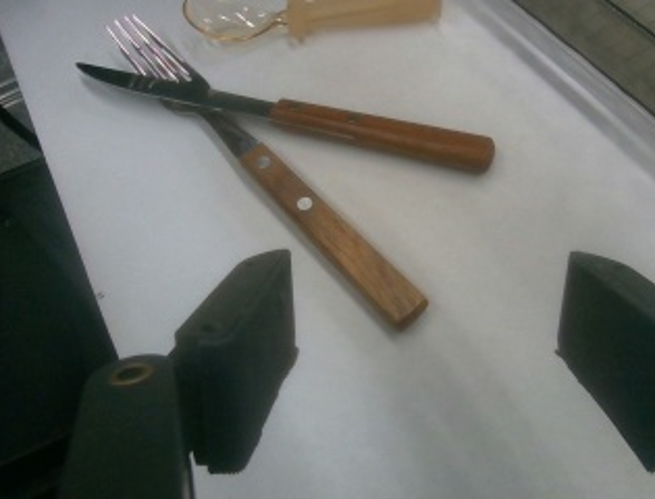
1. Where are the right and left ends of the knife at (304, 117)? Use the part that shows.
(493, 156) and (77, 72)
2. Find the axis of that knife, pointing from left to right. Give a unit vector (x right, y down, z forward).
(0.93, 0.24, -0.29)
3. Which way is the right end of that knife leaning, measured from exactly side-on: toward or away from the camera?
Toward
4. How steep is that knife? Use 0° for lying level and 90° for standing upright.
1°
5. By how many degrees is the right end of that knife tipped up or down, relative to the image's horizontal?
Down by 12°
